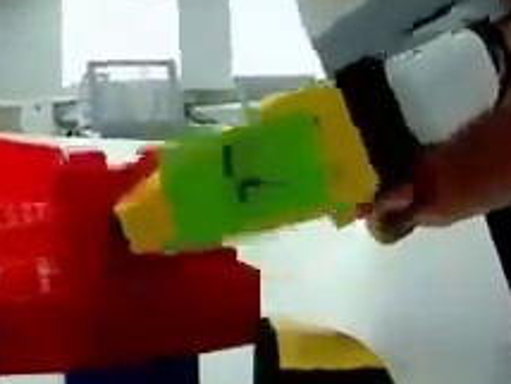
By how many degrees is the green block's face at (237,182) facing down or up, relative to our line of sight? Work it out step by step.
Normal (right, down, forward): x=0.26, y=-0.05, z=-0.96
Result: 4° up
